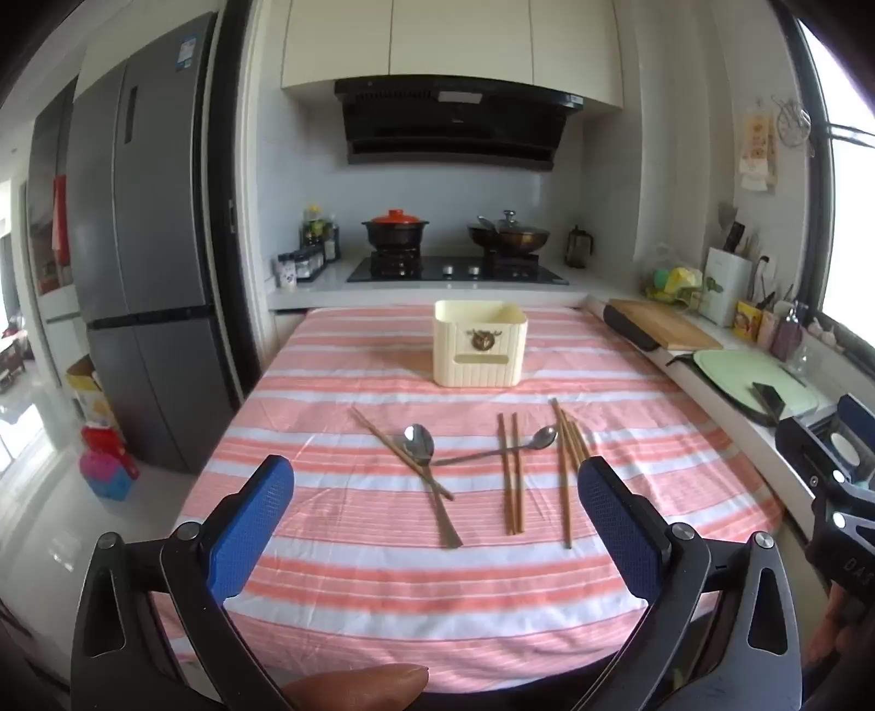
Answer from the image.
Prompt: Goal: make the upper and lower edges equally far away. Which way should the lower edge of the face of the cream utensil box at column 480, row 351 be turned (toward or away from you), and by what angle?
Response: Turn it toward me by 26 deg

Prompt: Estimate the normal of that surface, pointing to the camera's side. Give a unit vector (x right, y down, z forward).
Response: x=0.01, y=0.45, z=-0.89

